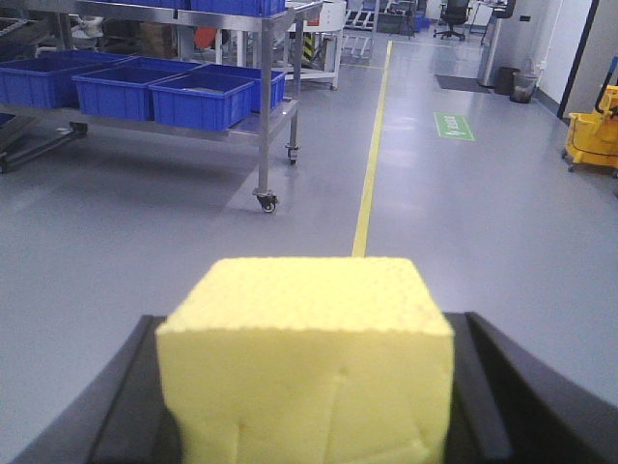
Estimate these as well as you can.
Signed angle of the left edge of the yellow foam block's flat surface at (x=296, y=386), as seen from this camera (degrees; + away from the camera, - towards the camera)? 3
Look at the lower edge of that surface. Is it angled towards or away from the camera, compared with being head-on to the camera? away
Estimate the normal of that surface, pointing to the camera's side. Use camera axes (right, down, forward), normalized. (-0.02, 0.31, -0.95)
